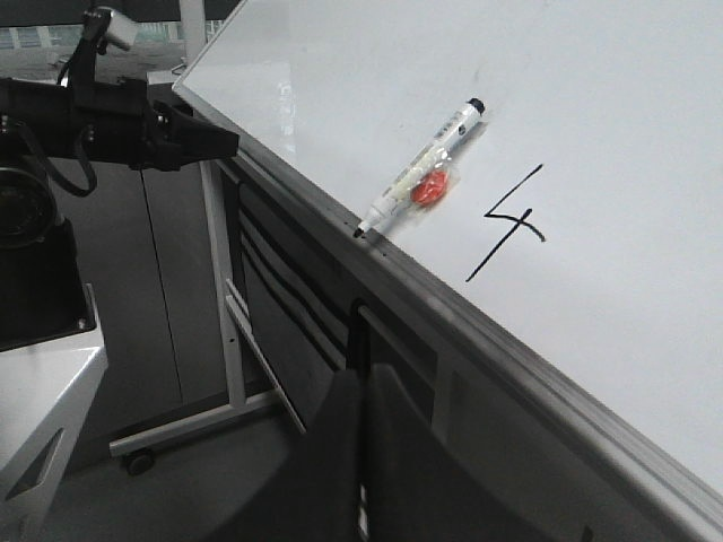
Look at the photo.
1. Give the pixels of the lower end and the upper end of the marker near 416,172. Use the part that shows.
355,238 and 481,101
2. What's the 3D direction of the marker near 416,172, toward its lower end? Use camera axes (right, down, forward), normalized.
[-0.68, 0.74, 0.04]
